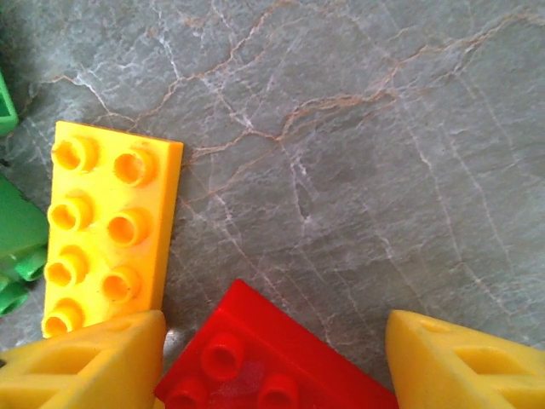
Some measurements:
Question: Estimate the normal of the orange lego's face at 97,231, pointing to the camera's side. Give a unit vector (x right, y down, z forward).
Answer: [-0.14, 0.16, -0.98]

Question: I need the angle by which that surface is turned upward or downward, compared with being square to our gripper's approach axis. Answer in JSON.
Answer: {"direction": "up", "degrees": 17}

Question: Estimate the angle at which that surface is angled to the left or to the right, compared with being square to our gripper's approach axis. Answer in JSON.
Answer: {"direction": "left", "degrees": 7}

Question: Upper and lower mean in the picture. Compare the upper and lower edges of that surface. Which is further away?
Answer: lower

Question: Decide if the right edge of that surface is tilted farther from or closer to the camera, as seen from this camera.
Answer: closer

